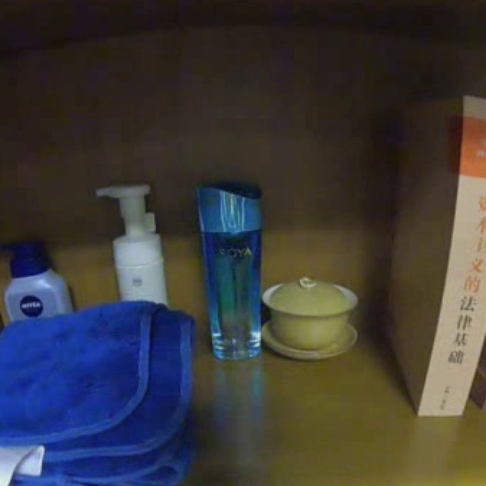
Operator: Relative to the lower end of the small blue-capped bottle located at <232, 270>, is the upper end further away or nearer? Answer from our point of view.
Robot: nearer
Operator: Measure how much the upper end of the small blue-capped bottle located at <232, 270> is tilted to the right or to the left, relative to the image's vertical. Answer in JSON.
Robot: {"direction": "left", "degrees": 3}
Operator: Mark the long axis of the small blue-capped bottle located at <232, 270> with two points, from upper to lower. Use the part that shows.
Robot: <228, 183> and <236, 358>
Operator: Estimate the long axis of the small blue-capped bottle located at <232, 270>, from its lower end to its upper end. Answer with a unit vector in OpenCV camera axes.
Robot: [-0.03, -0.93, -0.36]
